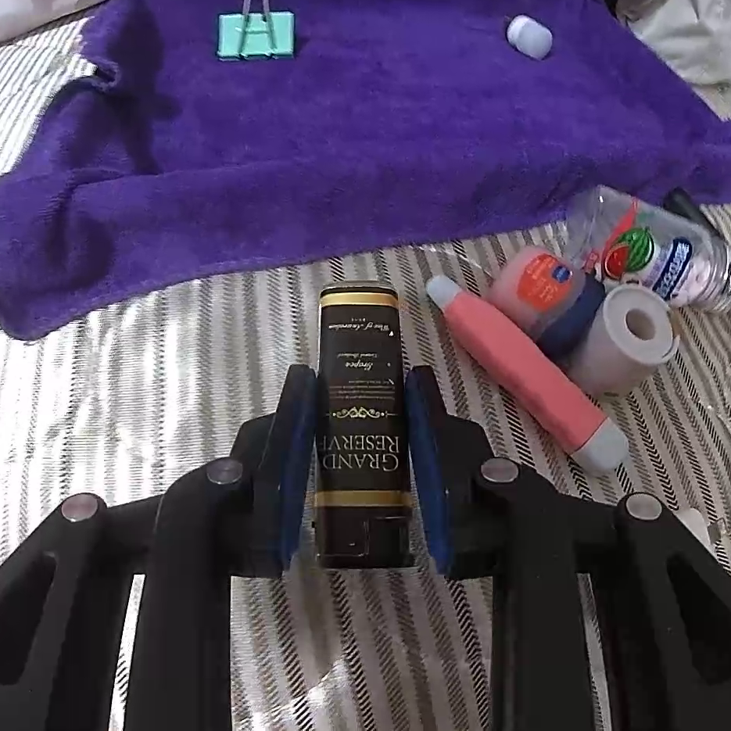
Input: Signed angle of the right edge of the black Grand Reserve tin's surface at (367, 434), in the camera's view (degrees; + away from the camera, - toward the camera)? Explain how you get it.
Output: Normal (right, down, forward): x=0.03, y=-0.37, z=-0.93
Result: 2
